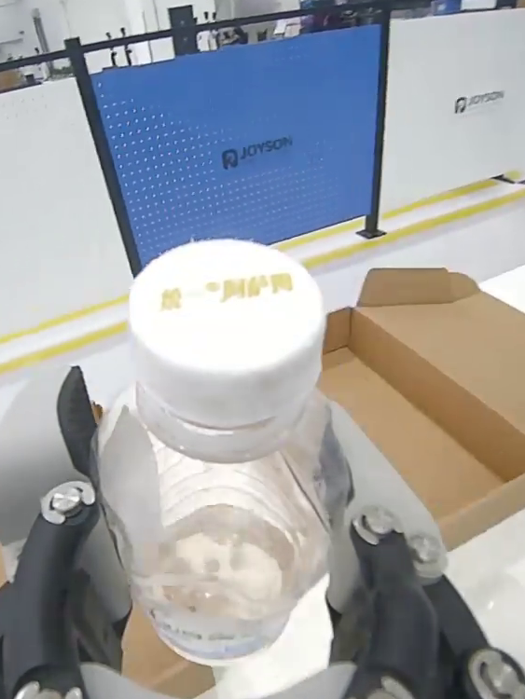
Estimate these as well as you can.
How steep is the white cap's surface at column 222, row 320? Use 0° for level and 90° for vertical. 15°
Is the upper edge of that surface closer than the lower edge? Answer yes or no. No
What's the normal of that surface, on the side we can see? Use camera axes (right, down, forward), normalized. [0.05, -0.64, -0.77]
